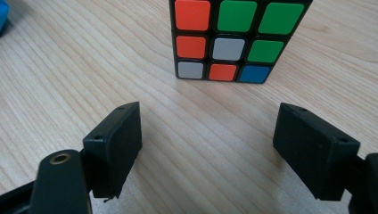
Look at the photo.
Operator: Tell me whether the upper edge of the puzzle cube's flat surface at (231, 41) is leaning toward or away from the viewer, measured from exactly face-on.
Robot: toward
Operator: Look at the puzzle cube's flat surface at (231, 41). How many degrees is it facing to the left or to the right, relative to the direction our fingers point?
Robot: left by 6 degrees
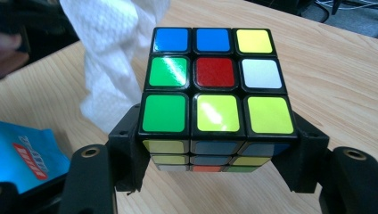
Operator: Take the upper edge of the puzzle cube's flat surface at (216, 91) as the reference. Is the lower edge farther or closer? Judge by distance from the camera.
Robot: closer
